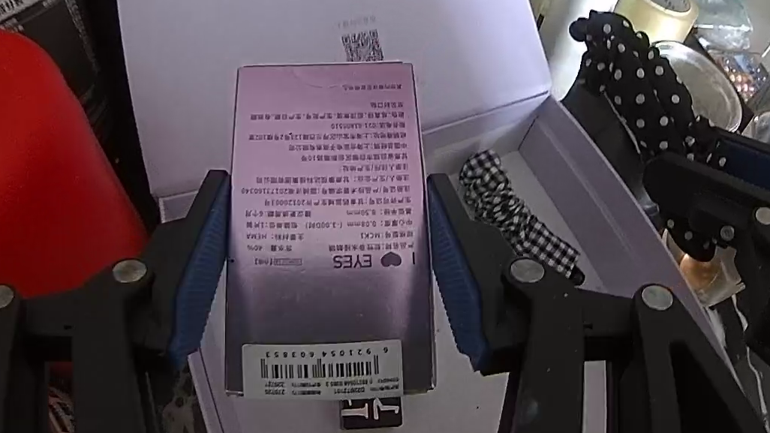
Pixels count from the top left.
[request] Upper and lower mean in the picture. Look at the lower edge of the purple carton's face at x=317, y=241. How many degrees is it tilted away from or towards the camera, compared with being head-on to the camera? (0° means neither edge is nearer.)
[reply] 5 deg towards the camera
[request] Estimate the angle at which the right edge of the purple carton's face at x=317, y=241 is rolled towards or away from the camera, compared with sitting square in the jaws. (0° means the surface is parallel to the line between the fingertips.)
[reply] 0 deg
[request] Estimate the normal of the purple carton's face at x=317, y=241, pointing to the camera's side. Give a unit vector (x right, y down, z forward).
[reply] [0.14, -0.15, -0.98]
